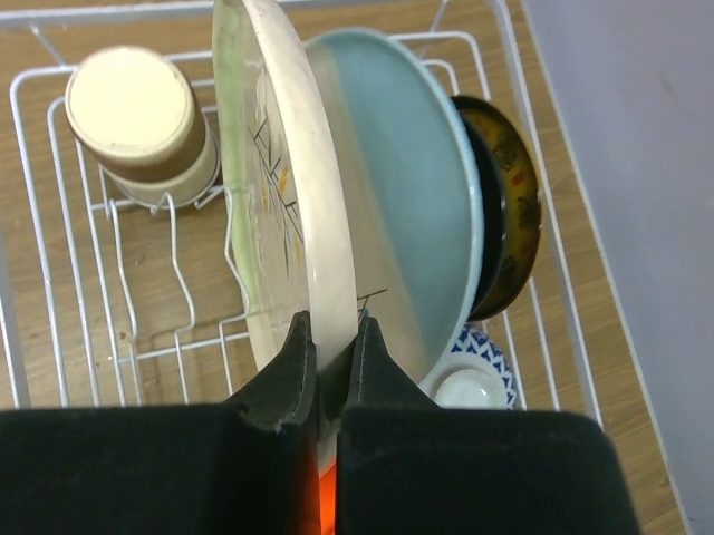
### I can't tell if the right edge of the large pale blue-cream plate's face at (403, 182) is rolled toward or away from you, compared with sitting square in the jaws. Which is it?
Toward

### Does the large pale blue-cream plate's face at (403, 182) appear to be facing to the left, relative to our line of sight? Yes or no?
Yes

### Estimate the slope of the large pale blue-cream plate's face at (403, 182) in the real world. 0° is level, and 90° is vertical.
63°

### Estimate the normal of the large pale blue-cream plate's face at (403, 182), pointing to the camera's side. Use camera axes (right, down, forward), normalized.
x=-0.78, y=0.15, z=-0.61

